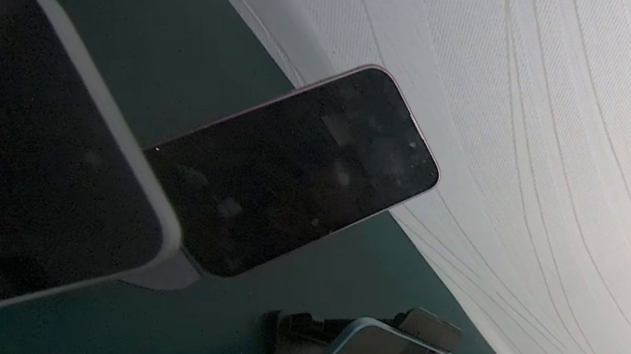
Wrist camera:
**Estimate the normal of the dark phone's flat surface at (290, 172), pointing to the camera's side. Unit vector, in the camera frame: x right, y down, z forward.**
(-0.04, 0.25, -0.97)

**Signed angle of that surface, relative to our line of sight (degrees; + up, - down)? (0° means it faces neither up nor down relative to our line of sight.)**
-14

